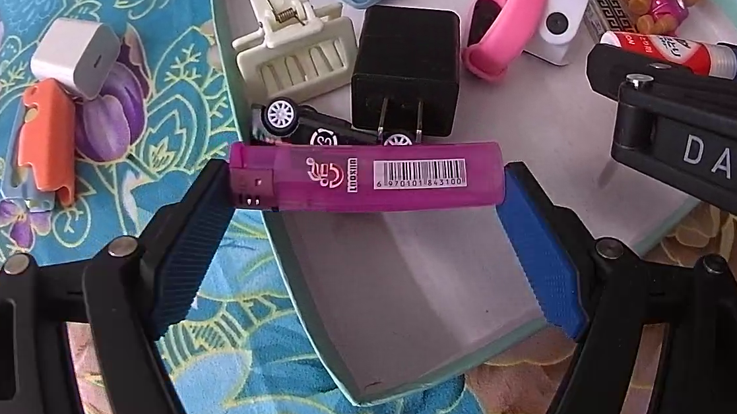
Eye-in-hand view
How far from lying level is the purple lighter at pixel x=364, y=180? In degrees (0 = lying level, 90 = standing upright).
3 degrees

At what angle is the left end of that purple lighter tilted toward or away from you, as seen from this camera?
2 degrees toward

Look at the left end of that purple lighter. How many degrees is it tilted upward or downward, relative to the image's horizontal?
0 degrees

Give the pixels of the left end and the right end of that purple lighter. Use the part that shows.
x=225, y=174 and x=504, y=175

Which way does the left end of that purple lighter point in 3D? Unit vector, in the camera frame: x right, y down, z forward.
[-1.00, 0.00, -0.04]

